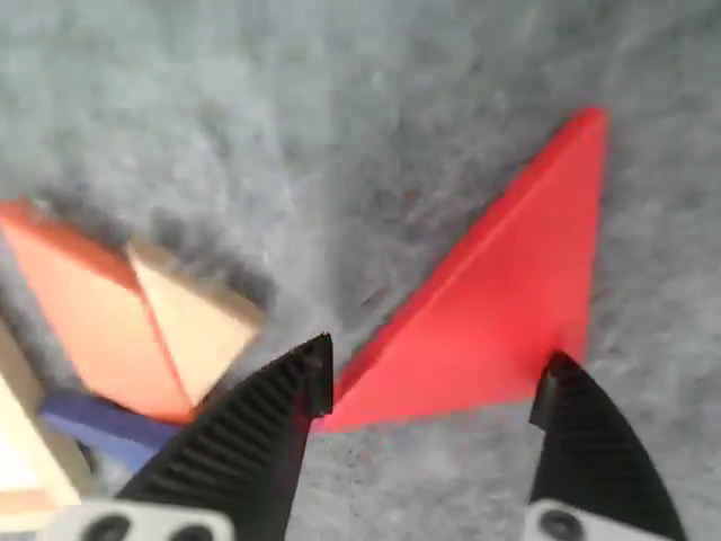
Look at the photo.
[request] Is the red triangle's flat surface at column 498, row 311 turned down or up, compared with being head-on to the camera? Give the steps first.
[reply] Normal (right, down, forward): (-0.01, 0.56, -0.83)
Result: Down
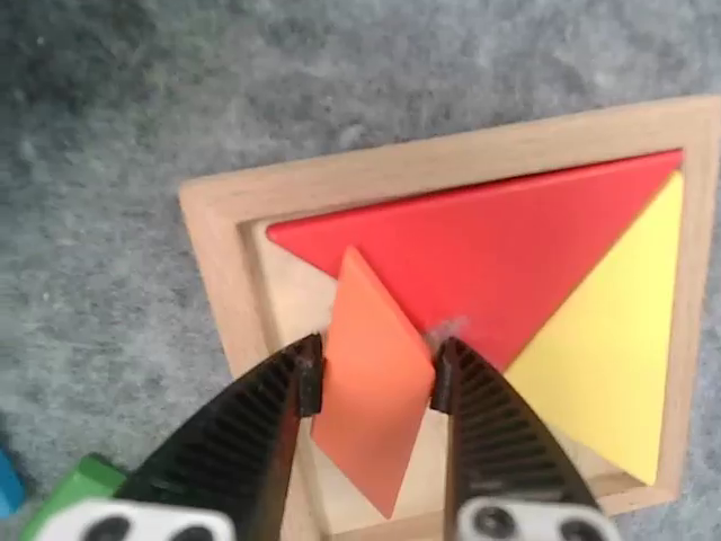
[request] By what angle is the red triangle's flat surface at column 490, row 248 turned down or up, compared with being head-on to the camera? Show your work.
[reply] Normal (right, down, forward): (0.16, 0.36, -0.92)
Result: 20 degrees down
